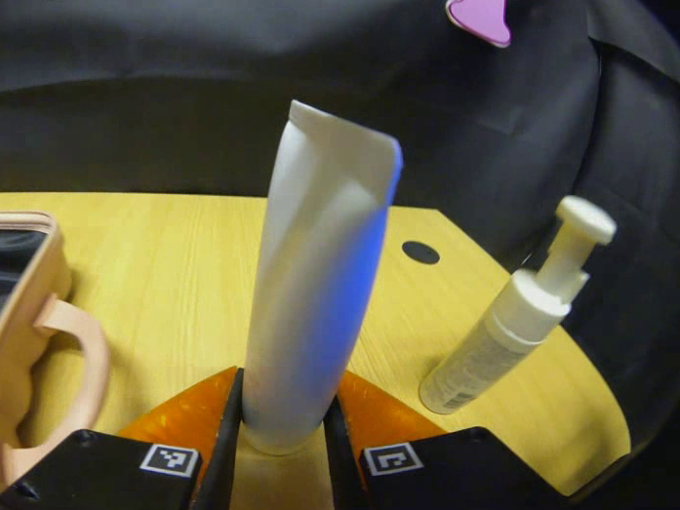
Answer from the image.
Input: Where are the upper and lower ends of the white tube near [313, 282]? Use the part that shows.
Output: [346, 107] and [272, 453]
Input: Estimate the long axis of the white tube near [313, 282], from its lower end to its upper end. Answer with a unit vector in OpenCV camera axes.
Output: x=0.19, y=-0.91, z=-0.36
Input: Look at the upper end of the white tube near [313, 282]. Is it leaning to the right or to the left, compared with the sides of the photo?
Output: Right.
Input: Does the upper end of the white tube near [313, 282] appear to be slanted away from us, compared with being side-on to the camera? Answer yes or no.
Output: No.
